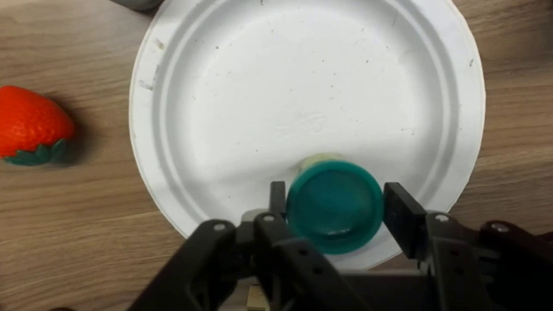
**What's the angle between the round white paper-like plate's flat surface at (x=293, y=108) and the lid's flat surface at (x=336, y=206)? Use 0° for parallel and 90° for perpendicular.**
7 degrees.

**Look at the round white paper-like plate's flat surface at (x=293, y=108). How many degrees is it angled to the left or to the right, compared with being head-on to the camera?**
0 degrees.

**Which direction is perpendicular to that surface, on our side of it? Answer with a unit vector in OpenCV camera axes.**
(-0.04, 0.25, -0.97)

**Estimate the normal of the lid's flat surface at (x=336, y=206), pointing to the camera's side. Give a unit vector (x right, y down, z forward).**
(-0.11, 0.16, -0.98)

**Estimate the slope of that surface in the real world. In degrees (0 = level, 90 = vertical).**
7 degrees.

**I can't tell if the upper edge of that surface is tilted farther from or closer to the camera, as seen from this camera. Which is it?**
Closer.

